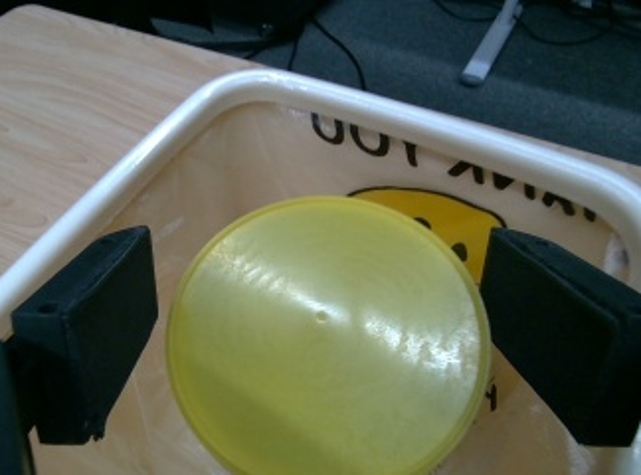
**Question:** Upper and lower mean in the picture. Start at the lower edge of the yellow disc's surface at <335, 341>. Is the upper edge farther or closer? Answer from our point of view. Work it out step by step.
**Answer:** Normal (right, down, forward): x=-0.01, y=-0.54, z=-0.84
Result: farther

